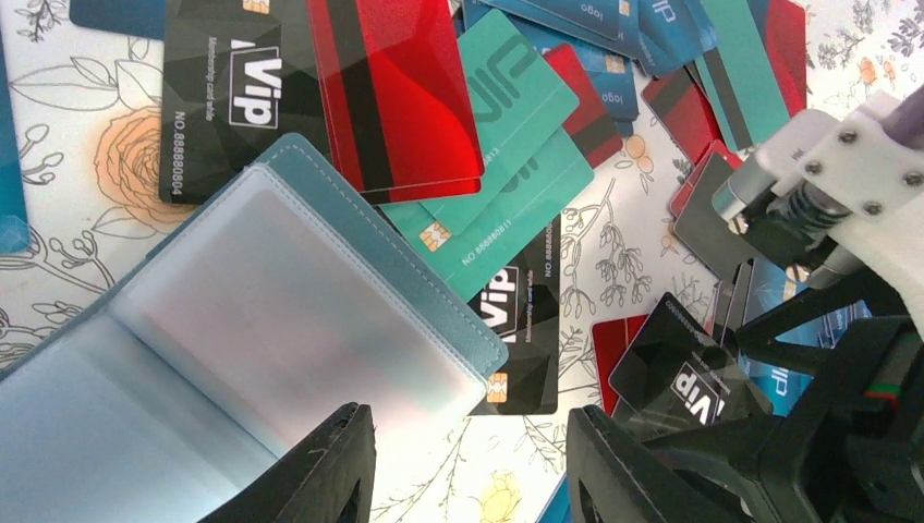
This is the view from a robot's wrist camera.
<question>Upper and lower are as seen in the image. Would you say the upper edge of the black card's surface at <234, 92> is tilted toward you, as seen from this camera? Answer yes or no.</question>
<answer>No</answer>
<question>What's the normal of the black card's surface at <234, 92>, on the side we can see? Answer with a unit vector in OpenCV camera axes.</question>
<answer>x=0.37, y=-0.13, z=-0.92</answer>
